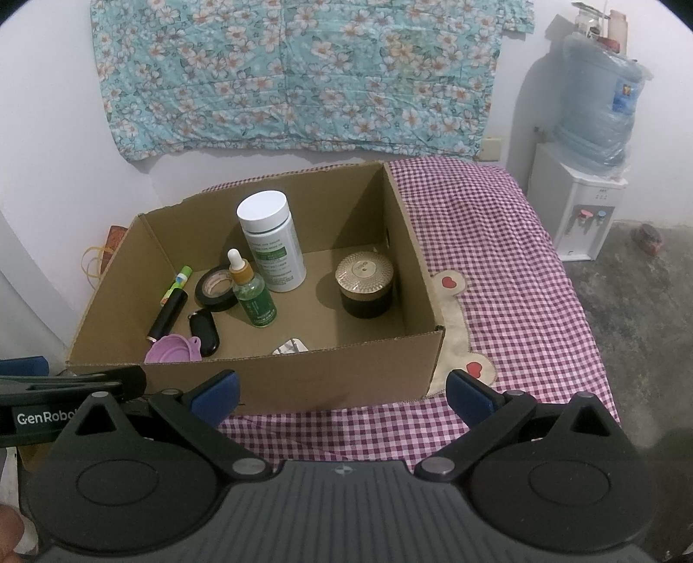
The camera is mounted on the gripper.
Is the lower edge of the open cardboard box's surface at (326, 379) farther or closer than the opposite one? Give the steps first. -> Normal (right, down, forward): x=0.09, y=0.74, z=-0.66
Result: farther
